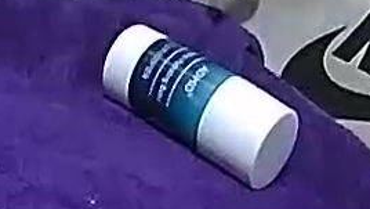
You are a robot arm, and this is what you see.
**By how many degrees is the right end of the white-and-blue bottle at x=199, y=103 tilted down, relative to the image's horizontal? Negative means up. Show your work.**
Ends: right x=286, y=165; left x=108, y=47
Result: 34

